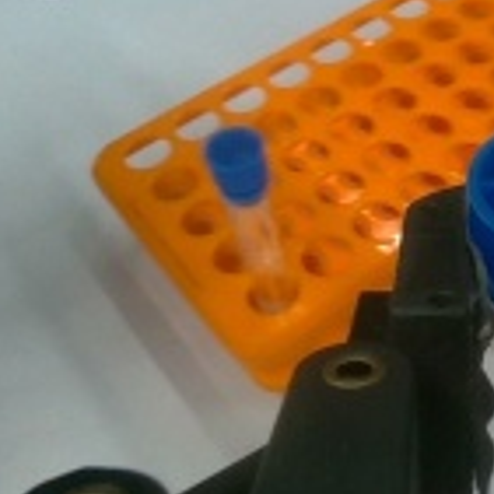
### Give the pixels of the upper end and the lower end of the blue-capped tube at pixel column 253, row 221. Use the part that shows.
column 228, row 128 and column 279, row 313

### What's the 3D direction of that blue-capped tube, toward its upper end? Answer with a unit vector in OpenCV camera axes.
x=-0.17, y=-0.56, z=-0.81

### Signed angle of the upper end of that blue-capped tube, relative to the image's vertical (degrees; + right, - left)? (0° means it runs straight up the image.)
-15

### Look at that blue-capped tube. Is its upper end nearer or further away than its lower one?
Nearer.

